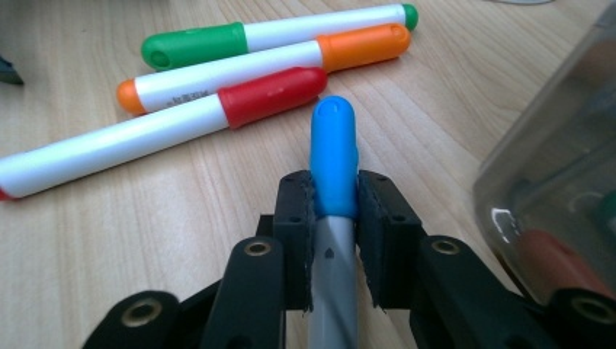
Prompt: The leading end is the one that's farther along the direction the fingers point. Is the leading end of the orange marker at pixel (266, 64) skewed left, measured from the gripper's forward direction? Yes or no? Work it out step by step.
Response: Ends: right (410, 34); left (117, 97)
Axis, left to right (right, down, forward): x=0.94, y=-0.27, z=0.18
Fingers: x=-0.01, y=-0.31, z=0.95
Result: no

